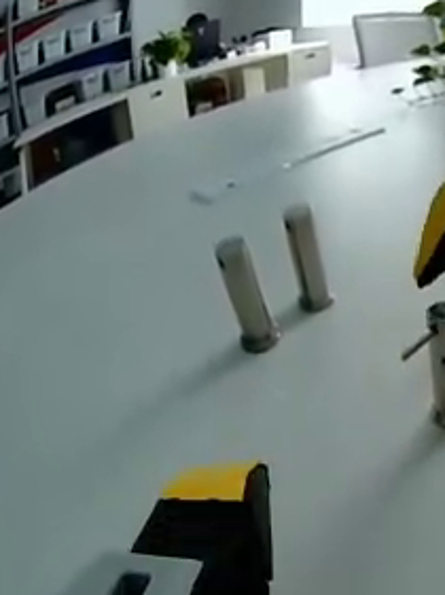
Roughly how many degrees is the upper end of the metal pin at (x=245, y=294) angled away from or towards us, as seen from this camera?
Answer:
30° towards
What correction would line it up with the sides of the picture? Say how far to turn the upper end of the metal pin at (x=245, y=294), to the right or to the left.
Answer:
turn it 19° right
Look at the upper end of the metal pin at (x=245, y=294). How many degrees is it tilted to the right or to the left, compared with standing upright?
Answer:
1° left
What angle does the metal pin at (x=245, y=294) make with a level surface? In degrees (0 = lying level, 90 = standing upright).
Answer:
88°
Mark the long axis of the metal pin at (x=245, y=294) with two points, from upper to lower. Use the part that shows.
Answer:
(x=227, y=238) and (x=266, y=350)
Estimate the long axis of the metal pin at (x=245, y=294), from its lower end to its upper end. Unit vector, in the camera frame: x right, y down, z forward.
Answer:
(-0.33, -0.82, -0.48)
